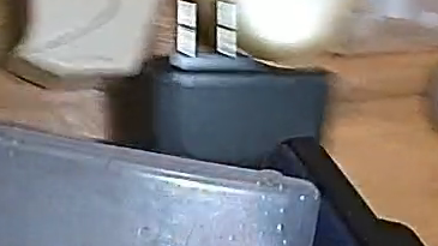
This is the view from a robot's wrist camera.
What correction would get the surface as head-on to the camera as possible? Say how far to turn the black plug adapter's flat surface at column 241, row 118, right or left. Turn it 25° left.
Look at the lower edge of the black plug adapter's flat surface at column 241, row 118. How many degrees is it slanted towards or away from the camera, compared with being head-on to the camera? 4° away.
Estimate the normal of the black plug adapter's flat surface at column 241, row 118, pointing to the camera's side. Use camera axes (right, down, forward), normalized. x=0.39, y=0.07, z=-0.92
